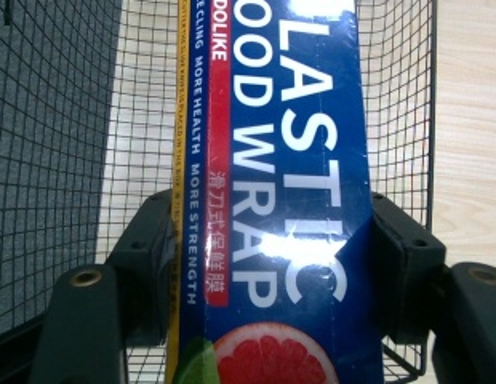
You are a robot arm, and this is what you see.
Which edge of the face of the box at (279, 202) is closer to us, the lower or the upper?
lower
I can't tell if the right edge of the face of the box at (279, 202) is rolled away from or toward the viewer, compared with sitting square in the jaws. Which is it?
away
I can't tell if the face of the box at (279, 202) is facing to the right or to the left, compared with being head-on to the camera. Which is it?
right
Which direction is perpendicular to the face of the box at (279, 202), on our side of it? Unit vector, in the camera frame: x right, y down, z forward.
(0.21, -0.24, -0.95)
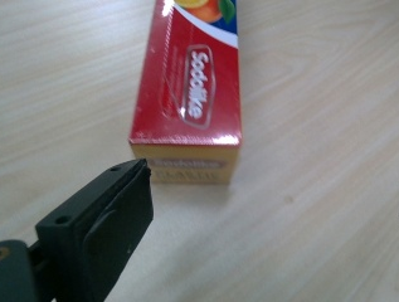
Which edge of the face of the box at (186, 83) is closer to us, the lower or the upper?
lower
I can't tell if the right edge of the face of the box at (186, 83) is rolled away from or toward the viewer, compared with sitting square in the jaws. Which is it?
away
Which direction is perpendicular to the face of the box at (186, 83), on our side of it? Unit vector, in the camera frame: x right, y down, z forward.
(-0.02, -0.41, -0.91)
